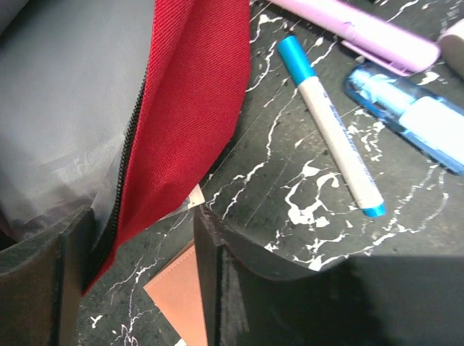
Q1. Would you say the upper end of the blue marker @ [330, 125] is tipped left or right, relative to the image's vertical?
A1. left

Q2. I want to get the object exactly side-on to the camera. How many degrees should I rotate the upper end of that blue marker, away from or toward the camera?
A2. turn it 2 degrees toward the camera

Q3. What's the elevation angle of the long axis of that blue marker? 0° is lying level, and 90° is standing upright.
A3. 1 degree

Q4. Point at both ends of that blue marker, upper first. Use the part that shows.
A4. [284, 39] and [377, 216]

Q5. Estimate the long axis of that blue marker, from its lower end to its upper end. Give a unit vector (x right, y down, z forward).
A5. x=-0.42, y=-0.91, z=0.02

